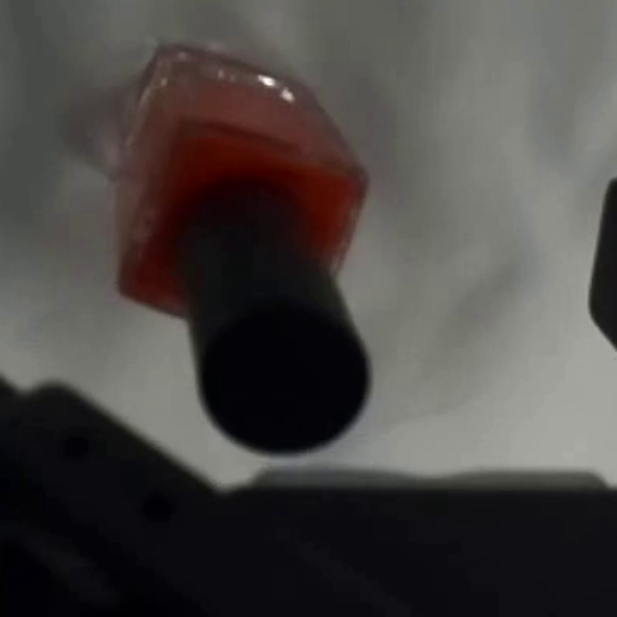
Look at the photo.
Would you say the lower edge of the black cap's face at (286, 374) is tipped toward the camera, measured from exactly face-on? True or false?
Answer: False
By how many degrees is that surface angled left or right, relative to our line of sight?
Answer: Right by 4 degrees
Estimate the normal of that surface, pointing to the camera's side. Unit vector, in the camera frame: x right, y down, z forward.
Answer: x=0.08, y=0.33, z=-0.94
